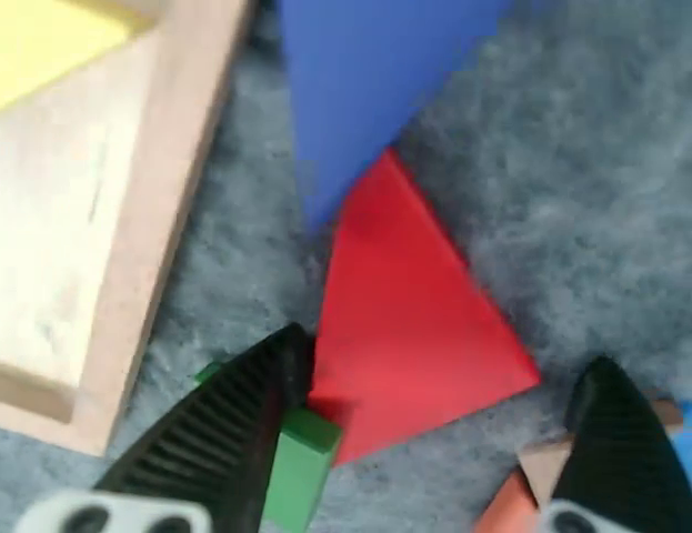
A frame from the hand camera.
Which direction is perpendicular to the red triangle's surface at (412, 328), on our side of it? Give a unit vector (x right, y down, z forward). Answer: (-0.10, 0.55, -0.83)
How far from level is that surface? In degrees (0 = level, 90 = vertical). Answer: 3°.
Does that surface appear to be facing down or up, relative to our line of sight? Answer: Down.
